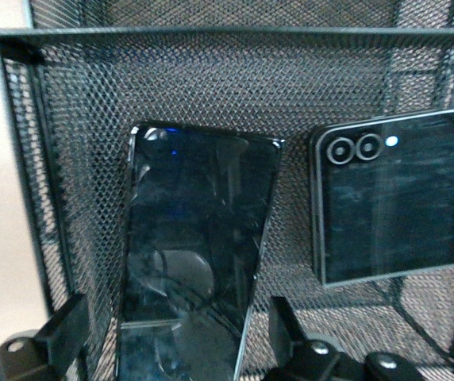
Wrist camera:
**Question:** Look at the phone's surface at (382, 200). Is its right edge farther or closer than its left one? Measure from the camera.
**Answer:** farther

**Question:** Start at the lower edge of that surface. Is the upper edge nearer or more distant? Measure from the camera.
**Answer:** nearer

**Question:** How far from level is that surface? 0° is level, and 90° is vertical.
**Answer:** 2°

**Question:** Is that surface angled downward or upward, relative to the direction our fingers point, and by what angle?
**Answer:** down by 8°

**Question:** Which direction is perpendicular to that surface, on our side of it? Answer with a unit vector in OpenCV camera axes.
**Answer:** [0.10, 0.26, -0.96]

